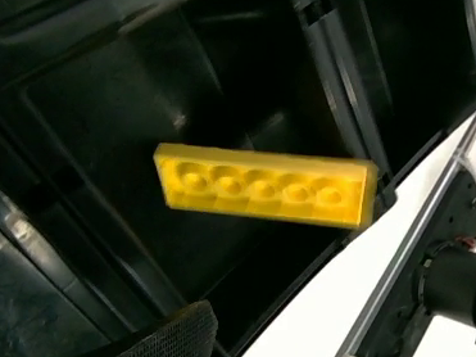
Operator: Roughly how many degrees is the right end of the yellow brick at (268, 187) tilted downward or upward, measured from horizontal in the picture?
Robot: 6 degrees down
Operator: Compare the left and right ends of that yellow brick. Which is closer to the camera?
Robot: right
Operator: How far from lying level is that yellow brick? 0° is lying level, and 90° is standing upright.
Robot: 63 degrees
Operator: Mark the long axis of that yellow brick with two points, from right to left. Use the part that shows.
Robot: (374, 197) and (153, 176)
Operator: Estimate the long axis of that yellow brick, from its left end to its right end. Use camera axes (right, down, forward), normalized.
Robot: [0.89, 0.07, -0.45]
